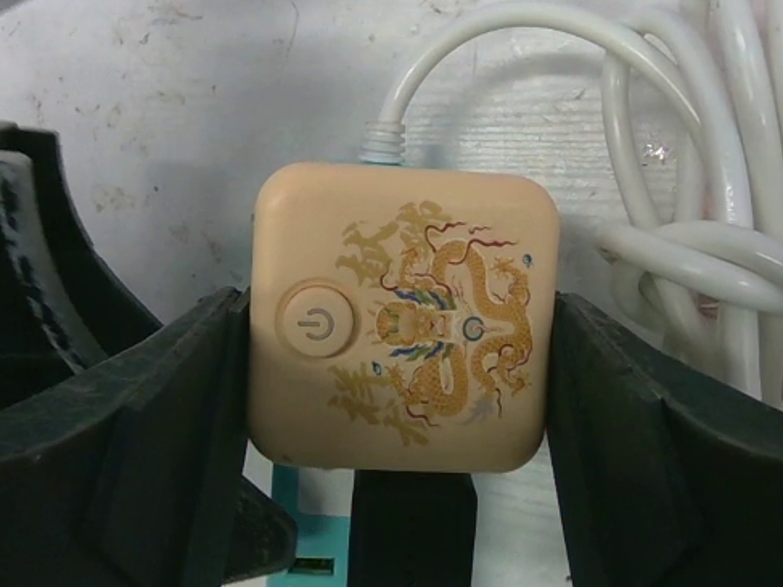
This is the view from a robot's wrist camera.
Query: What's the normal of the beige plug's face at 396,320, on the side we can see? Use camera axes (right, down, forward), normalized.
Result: x=0.00, y=0.09, z=-1.00
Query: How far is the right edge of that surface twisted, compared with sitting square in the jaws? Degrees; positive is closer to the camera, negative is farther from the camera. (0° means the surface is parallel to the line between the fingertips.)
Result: -1
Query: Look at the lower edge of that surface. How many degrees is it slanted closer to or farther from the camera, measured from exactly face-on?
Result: 7 deg farther from the camera
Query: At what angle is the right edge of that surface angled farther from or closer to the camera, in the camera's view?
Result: 1 deg farther from the camera
